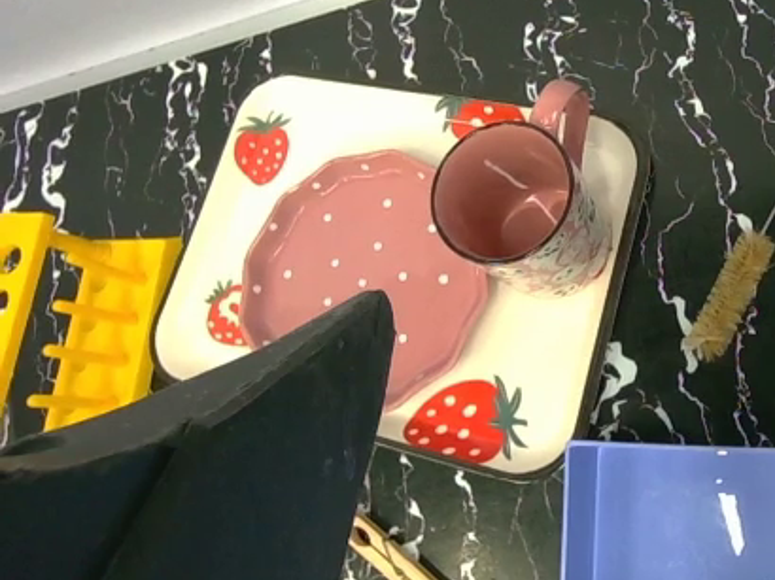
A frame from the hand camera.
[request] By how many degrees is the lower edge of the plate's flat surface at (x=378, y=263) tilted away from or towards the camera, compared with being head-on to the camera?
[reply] 15 degrees towards the camera.
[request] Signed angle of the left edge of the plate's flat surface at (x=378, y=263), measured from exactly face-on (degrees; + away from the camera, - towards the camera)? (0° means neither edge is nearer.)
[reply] 29
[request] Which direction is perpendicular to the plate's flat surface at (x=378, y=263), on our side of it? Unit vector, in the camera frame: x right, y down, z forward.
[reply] x=-0.46, y=-0.20, z=-0.87
